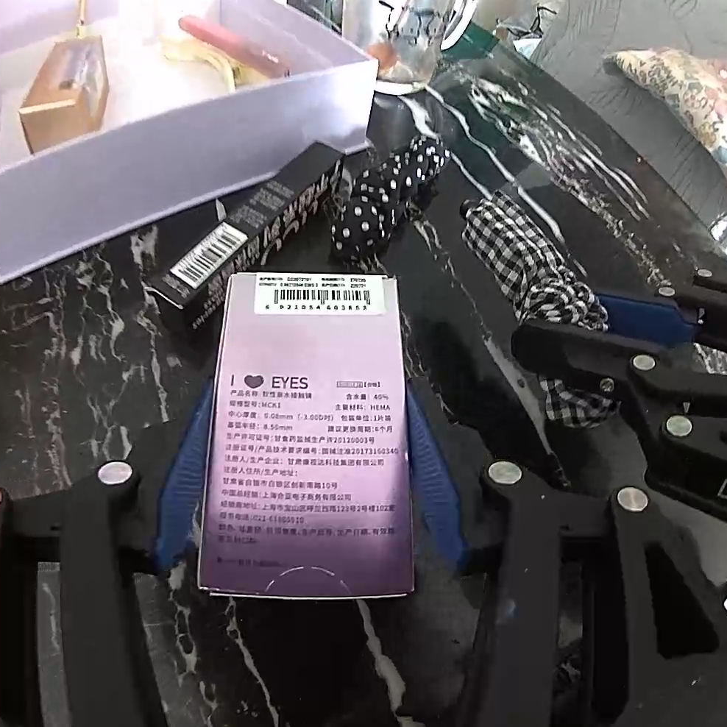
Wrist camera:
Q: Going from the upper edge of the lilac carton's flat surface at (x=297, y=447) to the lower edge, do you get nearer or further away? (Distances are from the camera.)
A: Nearer
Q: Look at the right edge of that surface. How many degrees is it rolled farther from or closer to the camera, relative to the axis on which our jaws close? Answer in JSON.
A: {"direction": "farther", "degrees": 1}
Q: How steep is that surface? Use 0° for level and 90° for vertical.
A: 4 degrees
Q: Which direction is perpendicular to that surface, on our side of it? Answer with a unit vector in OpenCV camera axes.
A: (0.15, -0.39, -0.91)
